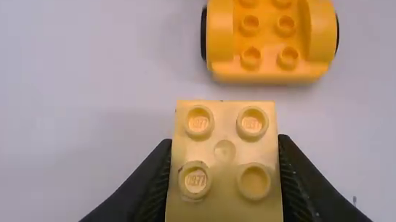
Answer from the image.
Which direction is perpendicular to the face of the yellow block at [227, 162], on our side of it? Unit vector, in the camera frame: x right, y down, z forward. (-0.08, -0.24, -0.97)
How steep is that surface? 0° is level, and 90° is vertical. 1 deg
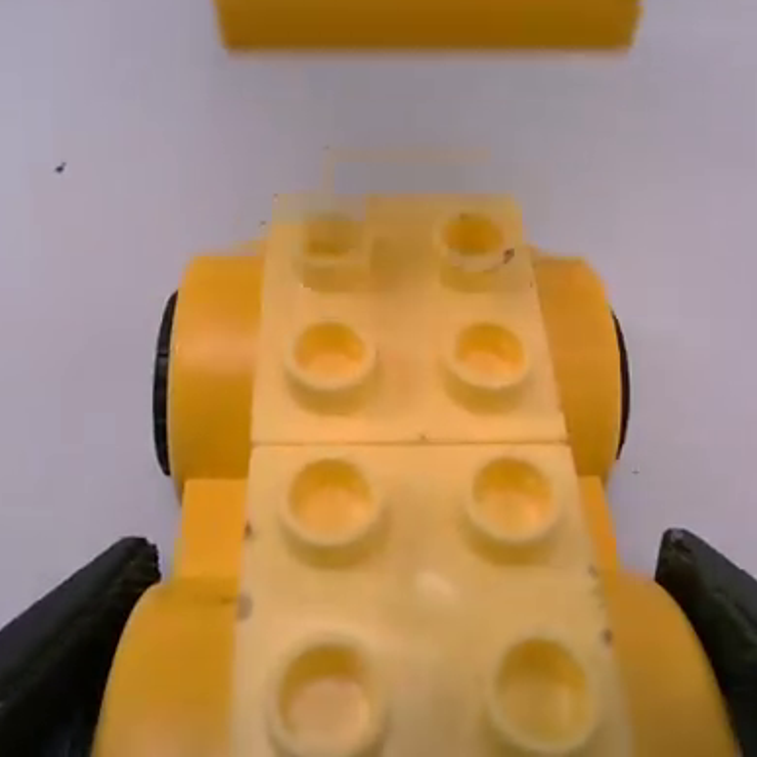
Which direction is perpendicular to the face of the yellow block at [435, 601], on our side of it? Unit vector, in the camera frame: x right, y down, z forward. (0.03, -0.56, -0.83)
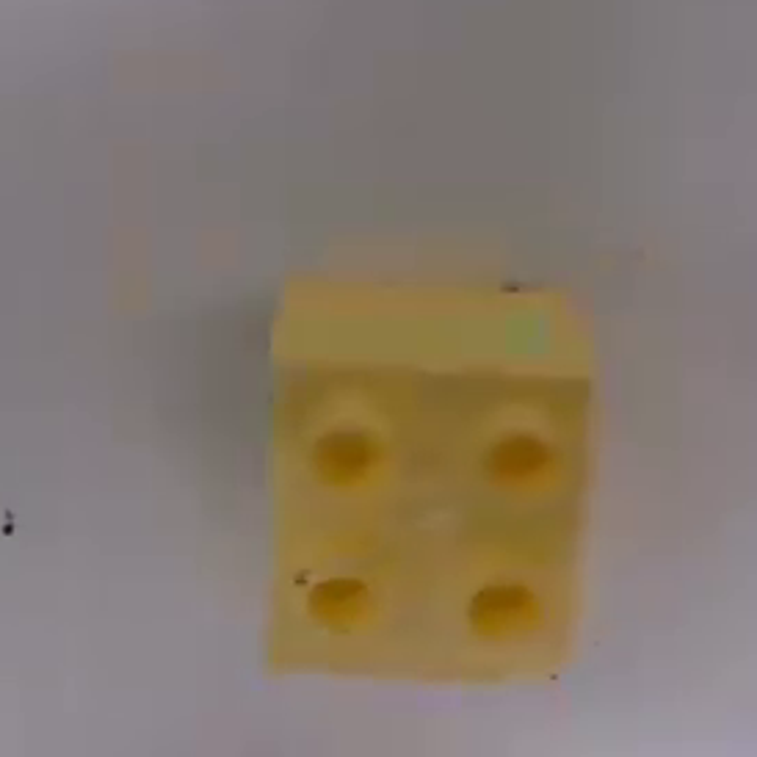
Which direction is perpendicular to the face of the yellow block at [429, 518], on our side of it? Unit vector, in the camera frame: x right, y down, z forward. (0.03, 0.48, -0.88)
